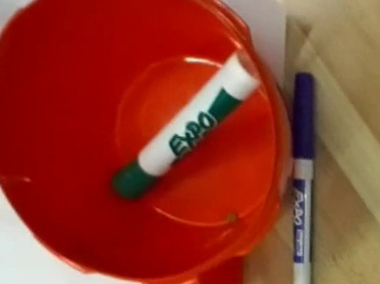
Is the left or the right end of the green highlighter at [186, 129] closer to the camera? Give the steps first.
Ends: left [120, 195]; right [252, 64]
Axis, right to left (right, down, forward): (-0.56, 0.57, 0.61)
Result: Right
